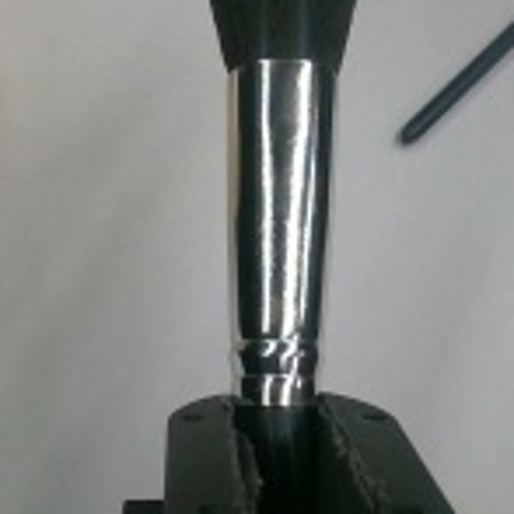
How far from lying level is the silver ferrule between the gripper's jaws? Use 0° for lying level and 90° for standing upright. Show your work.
Ends: upper (283, 61); lower (274, 404)
Axis, lower to upper (right, down, forward): [0.02, -0.99, 0.11]
Up: [0.05, -0.46, -0.89]
Result: 21 degrees

